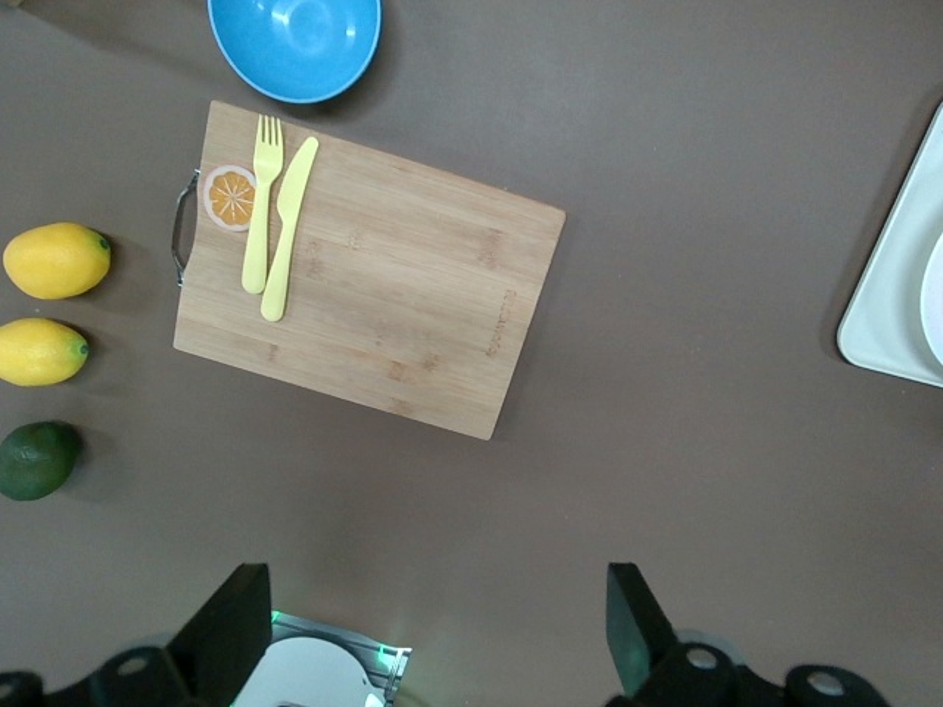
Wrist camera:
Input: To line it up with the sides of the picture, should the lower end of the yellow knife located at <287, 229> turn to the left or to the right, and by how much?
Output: turn it right by 10 degrees
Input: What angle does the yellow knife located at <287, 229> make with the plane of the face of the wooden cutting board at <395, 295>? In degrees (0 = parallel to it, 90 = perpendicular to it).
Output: 0 degrees
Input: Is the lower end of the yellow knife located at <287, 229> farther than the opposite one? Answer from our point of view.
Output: yes
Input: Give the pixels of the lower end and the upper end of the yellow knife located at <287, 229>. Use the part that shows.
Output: <271, 320> and <303, 134>
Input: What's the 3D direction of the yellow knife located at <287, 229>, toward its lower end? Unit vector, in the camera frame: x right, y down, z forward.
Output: x=-0.26, y=0.93, z=0.26
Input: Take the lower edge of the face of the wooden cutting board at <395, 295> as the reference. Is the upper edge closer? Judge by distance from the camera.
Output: yes
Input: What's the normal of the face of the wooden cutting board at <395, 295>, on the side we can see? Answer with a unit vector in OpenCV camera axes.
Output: x=-0.03, y=0.27, z=-0.96
